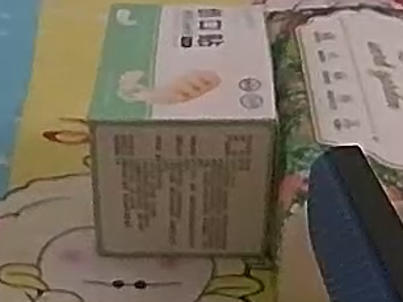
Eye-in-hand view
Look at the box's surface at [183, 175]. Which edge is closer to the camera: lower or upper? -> The upper edge
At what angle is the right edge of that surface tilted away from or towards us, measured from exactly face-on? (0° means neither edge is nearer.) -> 1° towards us
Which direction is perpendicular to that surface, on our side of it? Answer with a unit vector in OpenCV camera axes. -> [0.00, 0.58, -0.81]
